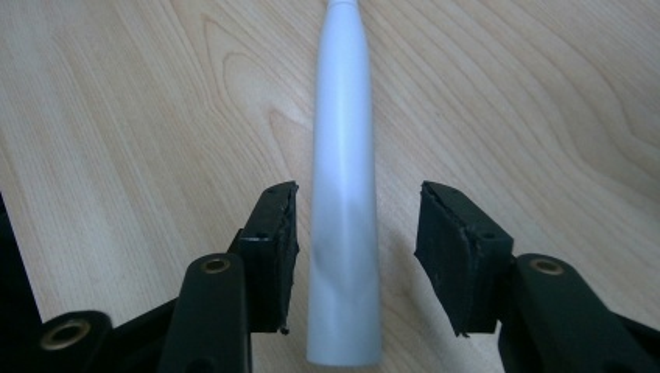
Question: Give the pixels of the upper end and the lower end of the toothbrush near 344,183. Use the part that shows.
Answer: 344,0 and 343,365

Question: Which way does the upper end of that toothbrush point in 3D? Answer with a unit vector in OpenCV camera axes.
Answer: x=0.02, y=-0.96, z=0.29

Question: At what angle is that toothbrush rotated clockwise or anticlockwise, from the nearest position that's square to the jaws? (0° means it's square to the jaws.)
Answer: Clockwise by 1 degree.

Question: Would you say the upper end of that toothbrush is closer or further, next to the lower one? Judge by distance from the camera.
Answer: Further.

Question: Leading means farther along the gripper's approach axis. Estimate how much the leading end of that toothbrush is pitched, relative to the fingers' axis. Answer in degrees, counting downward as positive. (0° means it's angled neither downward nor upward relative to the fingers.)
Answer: -55

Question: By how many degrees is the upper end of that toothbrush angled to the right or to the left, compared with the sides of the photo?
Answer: 0 degrees.

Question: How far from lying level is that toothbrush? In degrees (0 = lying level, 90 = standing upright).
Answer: 1 degree.

